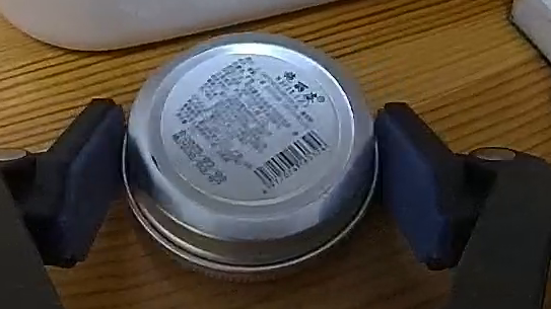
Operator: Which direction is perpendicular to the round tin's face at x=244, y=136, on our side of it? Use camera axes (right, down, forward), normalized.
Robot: [0.02, -0.40, -0.92]
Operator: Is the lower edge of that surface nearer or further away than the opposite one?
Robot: nearer
